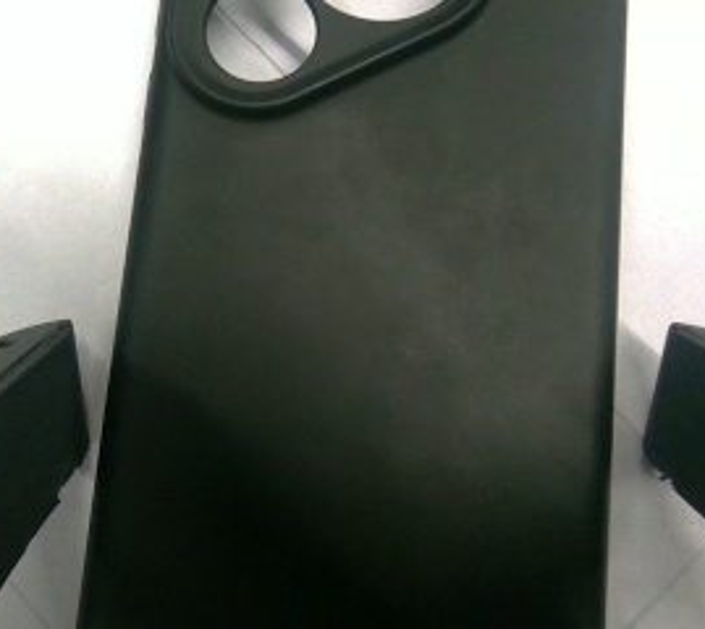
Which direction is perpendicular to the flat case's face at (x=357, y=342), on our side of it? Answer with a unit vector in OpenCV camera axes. (0.08, -0.07, -0.99)
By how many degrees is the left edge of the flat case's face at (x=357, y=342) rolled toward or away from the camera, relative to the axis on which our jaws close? 0°.
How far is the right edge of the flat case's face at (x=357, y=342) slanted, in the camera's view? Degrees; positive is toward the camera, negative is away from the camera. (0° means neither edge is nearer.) -5
